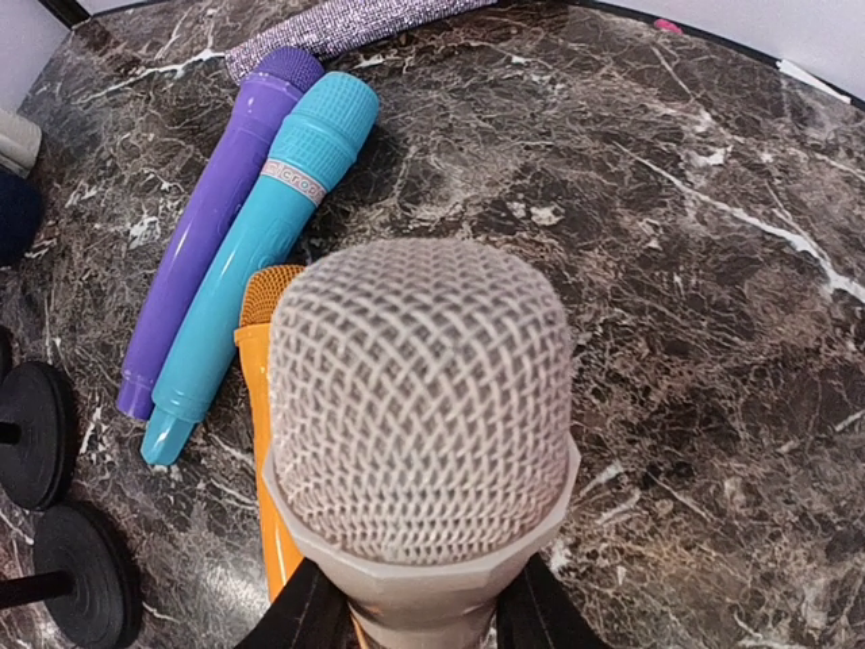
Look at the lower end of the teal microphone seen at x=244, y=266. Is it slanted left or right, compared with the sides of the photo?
Left
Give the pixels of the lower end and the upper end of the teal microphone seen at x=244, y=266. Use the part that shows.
x=154, y=465 and x=358, y=79
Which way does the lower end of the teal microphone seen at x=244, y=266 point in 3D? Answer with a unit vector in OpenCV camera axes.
[-0.47, 0.88, -0.04]
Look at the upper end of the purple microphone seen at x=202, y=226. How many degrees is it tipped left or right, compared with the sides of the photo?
Right by 25°
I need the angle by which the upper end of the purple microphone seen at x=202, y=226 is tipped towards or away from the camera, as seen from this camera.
Away by 4°
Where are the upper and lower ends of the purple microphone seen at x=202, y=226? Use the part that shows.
x=302, y=50 and x=128, y=415
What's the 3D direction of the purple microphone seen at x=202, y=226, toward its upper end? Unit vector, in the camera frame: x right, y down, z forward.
[0.40, -0.91, 0.07]
